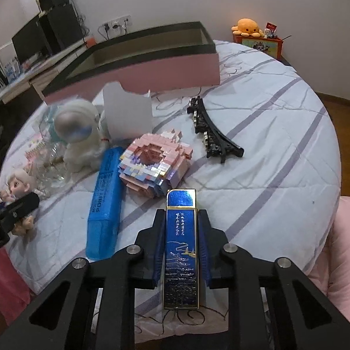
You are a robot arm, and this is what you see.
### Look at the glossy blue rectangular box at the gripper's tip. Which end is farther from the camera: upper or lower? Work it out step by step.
Ends: lower (181, 309); upper (182, 189)
Axis, upper to lower (right, down, forward): [-0.02, 0.85, -0.53]
Result: upper

